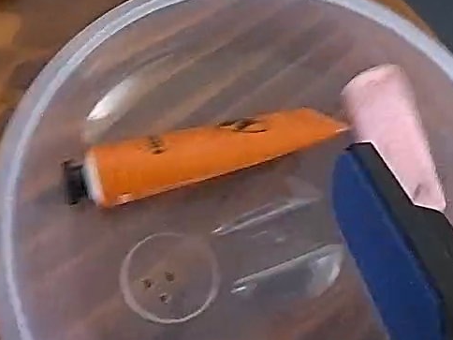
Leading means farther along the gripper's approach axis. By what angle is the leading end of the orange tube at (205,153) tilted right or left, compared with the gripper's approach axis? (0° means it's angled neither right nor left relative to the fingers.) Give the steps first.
Ends: right (344,115); left (66,185)
Axis, left to right (right, down, forward): (0.86, -0.23, 0.46)
Fingers: (-0.13, -0.53, 0.84)
Result: 67 degrees right

